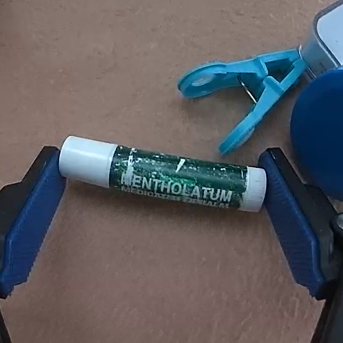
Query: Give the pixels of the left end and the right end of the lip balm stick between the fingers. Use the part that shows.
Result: x=60, y=153 and x=265, y=192
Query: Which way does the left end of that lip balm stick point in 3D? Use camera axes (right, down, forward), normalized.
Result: (-0.98, -0.19, 0.02)
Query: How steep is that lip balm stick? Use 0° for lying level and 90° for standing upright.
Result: 3°
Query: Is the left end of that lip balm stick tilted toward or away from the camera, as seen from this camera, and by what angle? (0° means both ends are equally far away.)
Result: away from the camera by 3°
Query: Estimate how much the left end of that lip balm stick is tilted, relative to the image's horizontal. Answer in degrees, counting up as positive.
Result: 11
